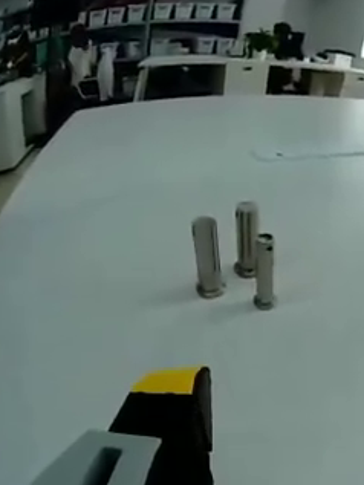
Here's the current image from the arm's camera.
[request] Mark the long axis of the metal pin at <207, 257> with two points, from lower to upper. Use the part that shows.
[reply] <211, 297> and <204, 216>
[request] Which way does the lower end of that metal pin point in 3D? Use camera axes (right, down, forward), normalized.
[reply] x=0.10, y=0.83, z=0.55
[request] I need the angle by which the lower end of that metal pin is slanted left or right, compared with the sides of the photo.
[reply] 5 deg right.
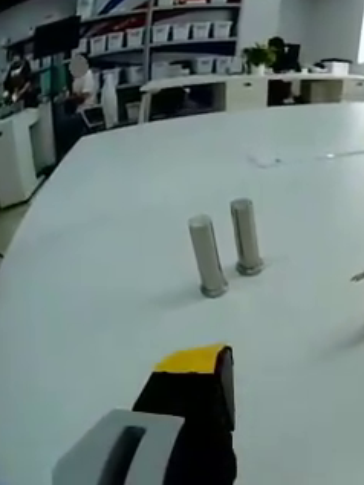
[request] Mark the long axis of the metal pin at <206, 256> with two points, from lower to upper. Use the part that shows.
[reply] <216, 297> and <199, 215>
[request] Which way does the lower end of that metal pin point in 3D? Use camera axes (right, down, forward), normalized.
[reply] x=0.20, y=0.85, z=0.48
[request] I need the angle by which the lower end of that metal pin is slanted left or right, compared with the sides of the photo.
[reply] 12 deg right.
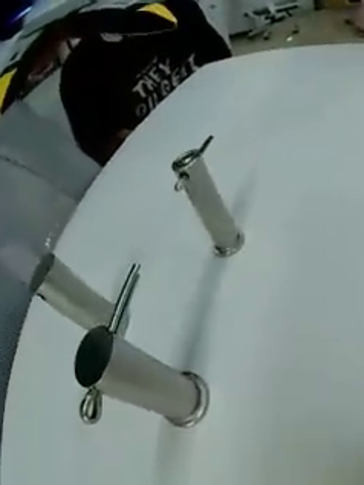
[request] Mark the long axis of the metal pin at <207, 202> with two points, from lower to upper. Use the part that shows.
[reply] <235, 251> and <180, 153>
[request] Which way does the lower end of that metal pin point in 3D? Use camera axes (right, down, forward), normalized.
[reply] x=0.49, y=0.62, z=0.62
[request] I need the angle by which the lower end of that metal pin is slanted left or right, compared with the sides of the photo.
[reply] 29 deg right.
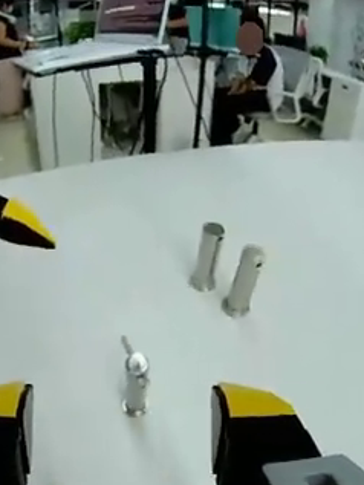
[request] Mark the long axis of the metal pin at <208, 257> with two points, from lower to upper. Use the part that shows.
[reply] <200, 291> and <215, 223>
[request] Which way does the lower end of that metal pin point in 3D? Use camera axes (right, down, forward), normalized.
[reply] x=-0.12, y=0.80, z=0.58
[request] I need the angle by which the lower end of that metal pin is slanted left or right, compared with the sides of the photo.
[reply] 12 deg left.
